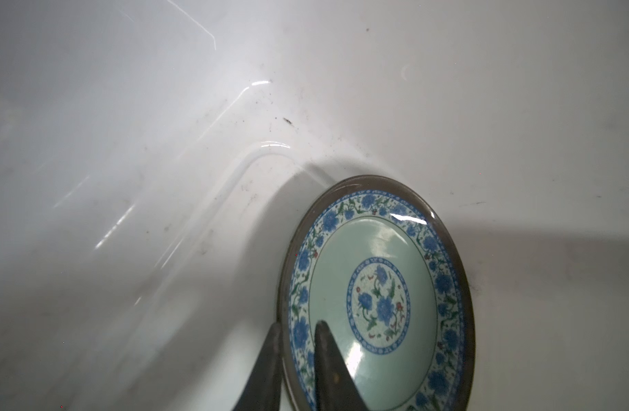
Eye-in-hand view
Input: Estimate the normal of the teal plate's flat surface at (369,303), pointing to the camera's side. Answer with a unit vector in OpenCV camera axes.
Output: x=0.51, y=-0.22, z=-0.83
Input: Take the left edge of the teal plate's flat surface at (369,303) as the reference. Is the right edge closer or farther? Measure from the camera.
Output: Farther
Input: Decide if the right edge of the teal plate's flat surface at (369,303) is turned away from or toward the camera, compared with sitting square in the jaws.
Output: Away from the camera
